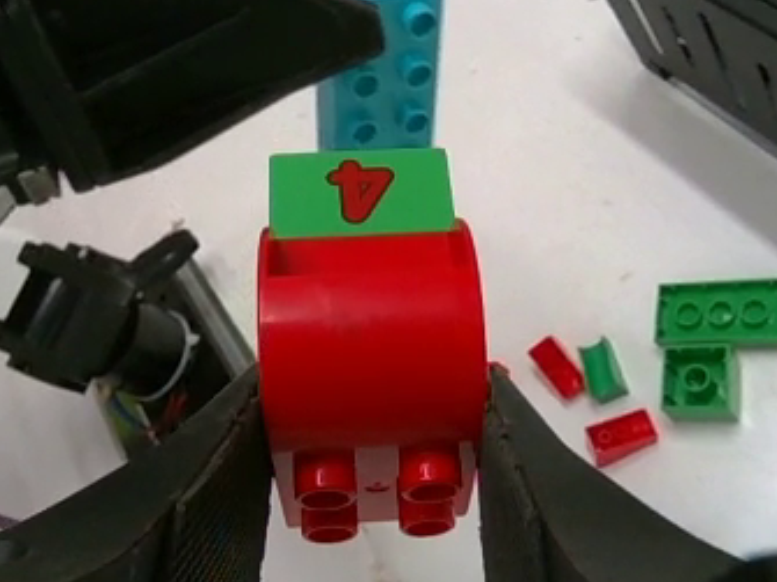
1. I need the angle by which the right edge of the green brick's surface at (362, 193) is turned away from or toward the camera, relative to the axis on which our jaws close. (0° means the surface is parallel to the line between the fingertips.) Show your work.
Normal (right, down, forward): [0.07, -0.62, -0.78]
Line between the fingertips: [1.00, 0.01, -0.03]
Result: 5° away
